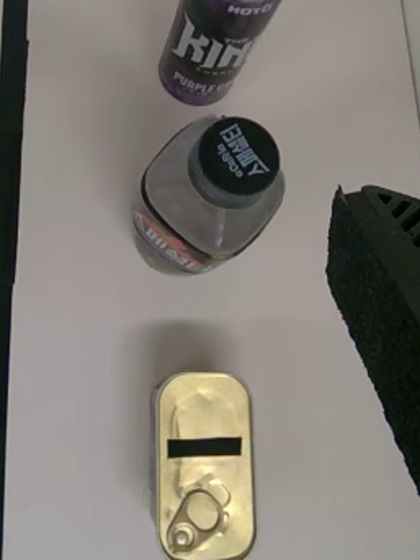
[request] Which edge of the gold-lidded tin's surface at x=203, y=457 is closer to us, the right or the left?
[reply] The left edge.
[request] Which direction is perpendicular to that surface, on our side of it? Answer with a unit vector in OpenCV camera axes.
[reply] x=0.18, y=-0.13, z=-0.97
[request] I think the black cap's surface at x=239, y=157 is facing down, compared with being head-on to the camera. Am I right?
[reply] No.
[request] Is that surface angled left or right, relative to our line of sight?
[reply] Right.
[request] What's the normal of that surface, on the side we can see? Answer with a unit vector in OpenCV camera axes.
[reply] x=0.19, y=-0.13, z=-0.97
